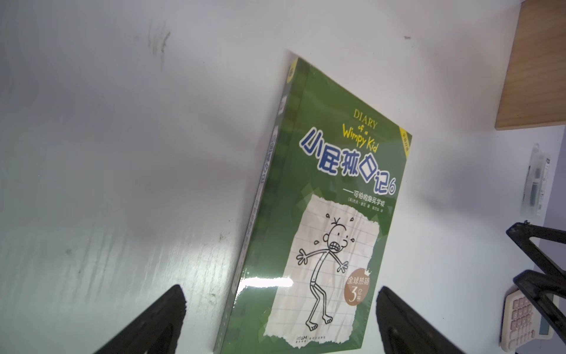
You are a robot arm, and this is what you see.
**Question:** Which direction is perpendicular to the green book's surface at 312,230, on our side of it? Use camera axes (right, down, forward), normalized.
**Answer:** x=0.45, y=0.07, z=-0.89

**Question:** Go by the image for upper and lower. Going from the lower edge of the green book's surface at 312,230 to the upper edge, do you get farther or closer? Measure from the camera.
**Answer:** closer

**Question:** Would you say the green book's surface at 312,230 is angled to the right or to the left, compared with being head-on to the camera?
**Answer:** right

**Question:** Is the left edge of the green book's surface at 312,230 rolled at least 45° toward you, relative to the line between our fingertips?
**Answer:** no

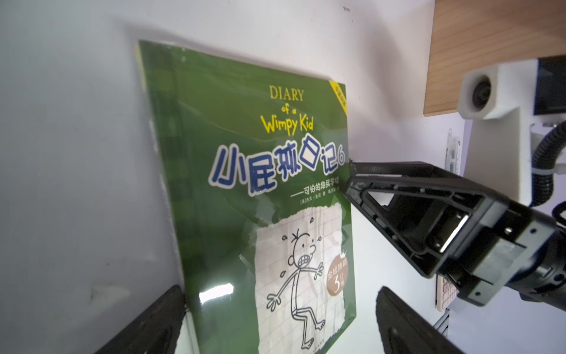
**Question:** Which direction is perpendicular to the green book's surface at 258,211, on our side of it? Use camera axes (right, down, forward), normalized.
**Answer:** x=0.64, y=0.04, z=-0.77

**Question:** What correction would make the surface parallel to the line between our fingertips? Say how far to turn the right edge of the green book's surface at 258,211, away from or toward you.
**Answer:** turn it 39° toward me

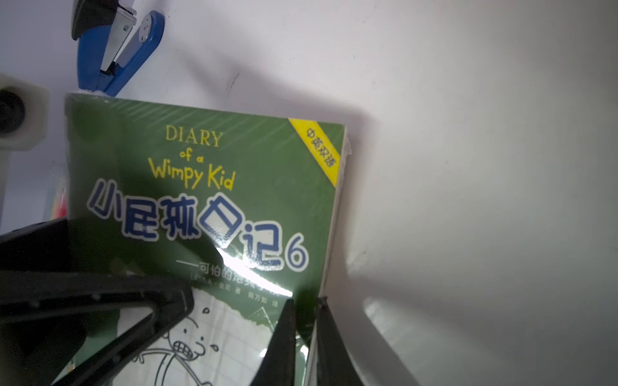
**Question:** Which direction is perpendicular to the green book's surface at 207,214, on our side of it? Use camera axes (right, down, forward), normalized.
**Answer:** x=-0.22, y=0.07, z=-0.97

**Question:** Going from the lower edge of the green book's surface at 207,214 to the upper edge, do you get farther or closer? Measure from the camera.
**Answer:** closer

